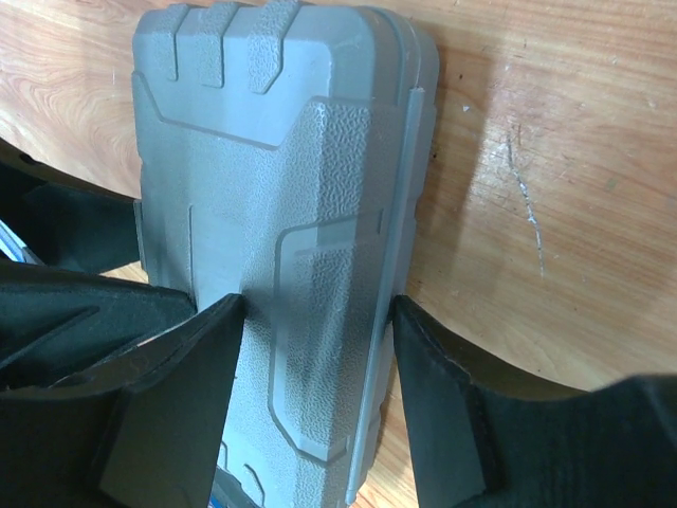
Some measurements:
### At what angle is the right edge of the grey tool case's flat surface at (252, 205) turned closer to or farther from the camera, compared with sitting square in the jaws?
41 deg closer

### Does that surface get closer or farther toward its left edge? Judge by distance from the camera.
farther

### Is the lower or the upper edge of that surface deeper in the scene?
lower

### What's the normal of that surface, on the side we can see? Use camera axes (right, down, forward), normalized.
(-0.65, 0.24, -0.72)

